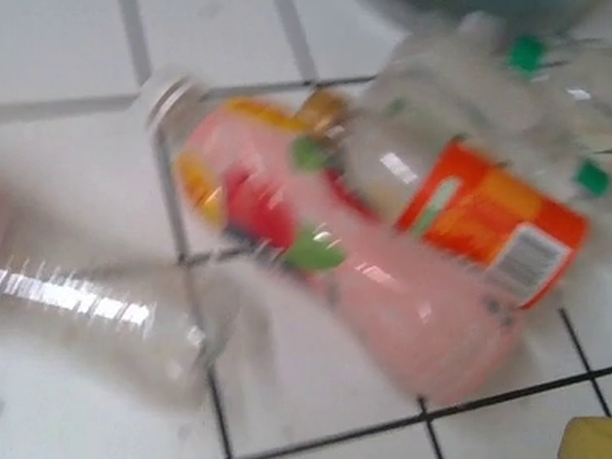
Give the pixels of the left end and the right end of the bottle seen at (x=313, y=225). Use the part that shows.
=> (x=146, y=84) and (x=491, y=375)
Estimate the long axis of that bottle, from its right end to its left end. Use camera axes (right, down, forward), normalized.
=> [-0.75, -0.65, 0.12]
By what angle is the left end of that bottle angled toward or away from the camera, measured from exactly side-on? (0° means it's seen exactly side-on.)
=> 7° away from the camera
